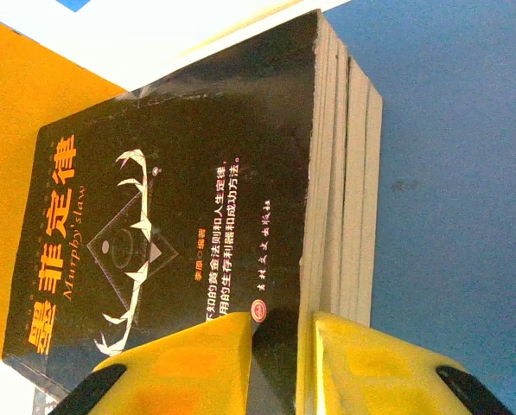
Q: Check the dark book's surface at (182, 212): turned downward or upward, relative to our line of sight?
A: Upward.
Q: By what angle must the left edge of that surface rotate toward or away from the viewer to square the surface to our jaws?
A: Turn it toward the viewer by 37 deg.
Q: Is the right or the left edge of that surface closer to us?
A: The right edge.
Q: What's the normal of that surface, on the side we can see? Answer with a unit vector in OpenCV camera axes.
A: [-0.64, -0.14, -0.75]
